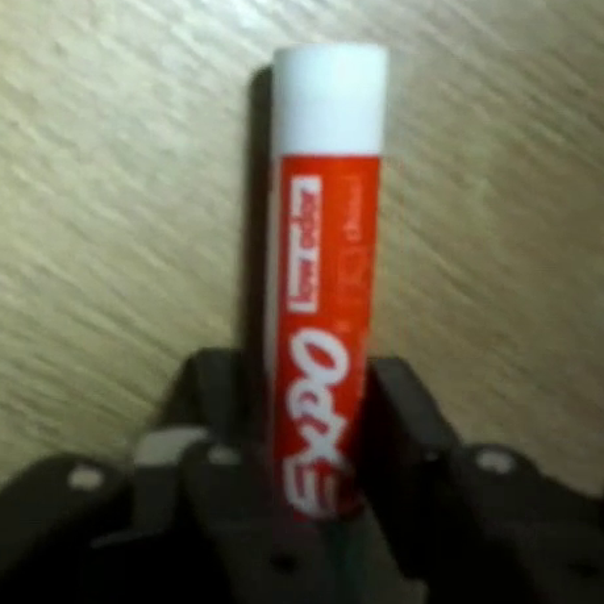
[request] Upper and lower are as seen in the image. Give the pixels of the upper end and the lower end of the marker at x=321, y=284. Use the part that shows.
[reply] x=337, y=44 and x=304, y=518
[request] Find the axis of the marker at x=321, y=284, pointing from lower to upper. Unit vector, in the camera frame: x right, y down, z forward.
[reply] (0.06, -0.99, -0.11)
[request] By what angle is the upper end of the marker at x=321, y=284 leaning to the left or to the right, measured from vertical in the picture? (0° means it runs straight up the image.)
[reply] To the right by 4 degrees.
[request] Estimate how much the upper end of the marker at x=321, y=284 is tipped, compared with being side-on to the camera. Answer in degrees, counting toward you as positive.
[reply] 5
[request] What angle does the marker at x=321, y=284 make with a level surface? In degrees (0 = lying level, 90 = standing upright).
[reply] 1 degree.
